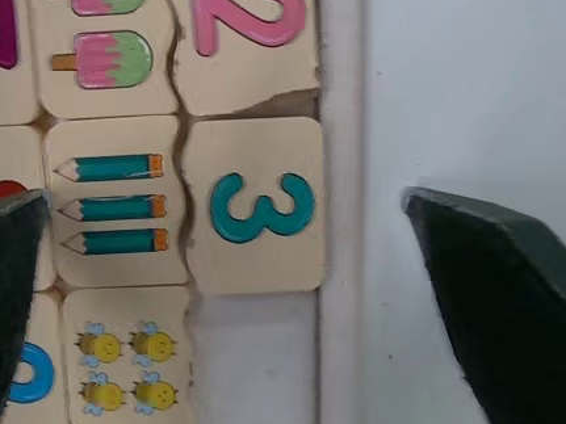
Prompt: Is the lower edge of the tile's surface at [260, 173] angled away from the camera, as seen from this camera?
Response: yep

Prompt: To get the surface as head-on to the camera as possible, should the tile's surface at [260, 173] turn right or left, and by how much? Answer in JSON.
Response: {"turn": "left", "degrees": 7}

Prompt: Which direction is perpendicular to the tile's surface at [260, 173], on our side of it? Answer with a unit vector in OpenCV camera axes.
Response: x=0.16, y=0.22, z=-0.96

